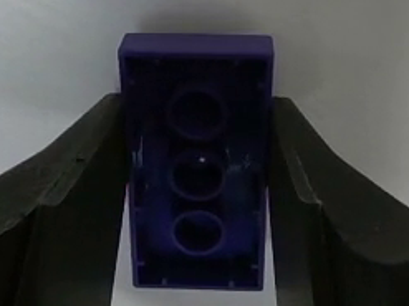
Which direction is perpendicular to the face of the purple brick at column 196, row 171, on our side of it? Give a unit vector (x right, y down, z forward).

x=-0.04, y=0.50, z=-0.86

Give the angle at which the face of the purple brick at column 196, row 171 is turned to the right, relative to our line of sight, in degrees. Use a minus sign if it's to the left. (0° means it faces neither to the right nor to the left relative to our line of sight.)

-3

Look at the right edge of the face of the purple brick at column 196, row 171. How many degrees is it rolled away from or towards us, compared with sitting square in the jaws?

0 deg

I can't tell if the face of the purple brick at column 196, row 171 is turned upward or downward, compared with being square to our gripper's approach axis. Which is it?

Up

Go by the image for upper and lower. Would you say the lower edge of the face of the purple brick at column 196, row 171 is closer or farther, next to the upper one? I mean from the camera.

Farther

